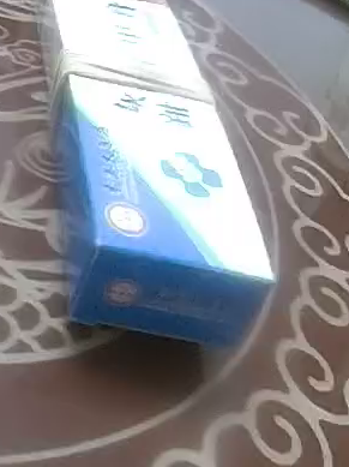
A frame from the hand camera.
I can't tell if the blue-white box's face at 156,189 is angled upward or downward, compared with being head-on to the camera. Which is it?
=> Up.
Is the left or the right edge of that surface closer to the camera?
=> Left.
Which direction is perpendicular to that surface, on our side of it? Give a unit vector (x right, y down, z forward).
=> [0.39, -0.69, -0.61]
